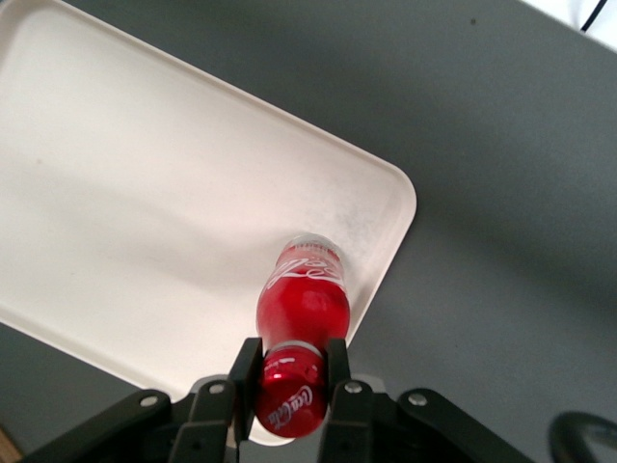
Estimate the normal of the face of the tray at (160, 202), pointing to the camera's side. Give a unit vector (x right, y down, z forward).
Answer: (0.00, 0.06, -1.00)
